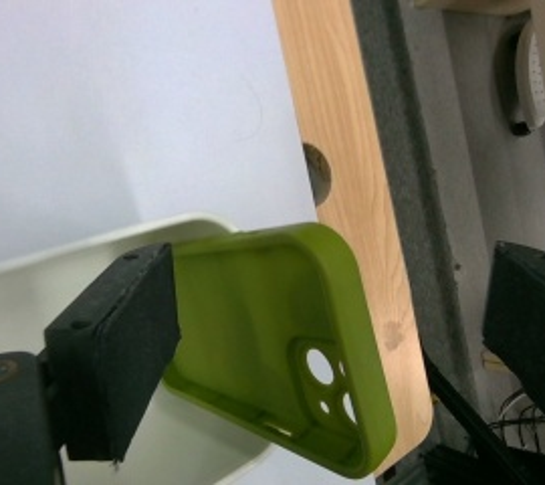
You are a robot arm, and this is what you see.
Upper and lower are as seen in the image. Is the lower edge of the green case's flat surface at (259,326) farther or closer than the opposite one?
farther
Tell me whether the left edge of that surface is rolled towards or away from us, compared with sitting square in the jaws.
away
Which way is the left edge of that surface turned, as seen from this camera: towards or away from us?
away
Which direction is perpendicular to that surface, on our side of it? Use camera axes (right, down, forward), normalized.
[-0.75, 0.29, -0.59]
